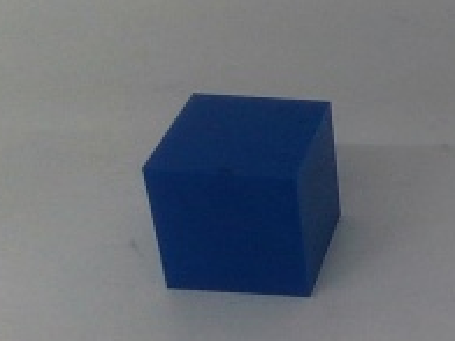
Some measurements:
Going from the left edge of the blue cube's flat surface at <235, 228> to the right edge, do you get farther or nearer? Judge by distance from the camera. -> nearer
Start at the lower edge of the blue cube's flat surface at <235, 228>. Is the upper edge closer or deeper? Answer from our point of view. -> closer
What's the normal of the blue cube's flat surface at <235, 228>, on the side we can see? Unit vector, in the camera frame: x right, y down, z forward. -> x=-0.26, y=0.59, z=-0.77
